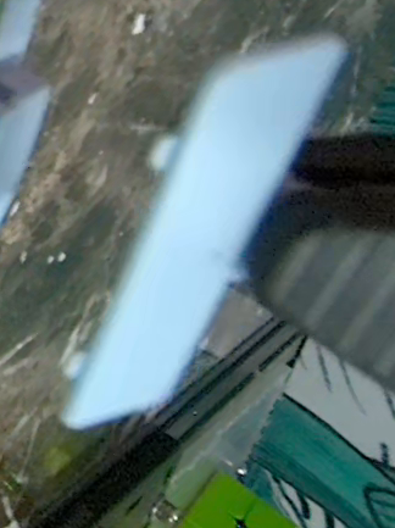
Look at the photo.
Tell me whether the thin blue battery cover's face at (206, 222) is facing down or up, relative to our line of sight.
down
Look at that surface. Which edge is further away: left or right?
right
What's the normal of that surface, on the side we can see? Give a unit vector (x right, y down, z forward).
[0.67, 0.65, -0.36]
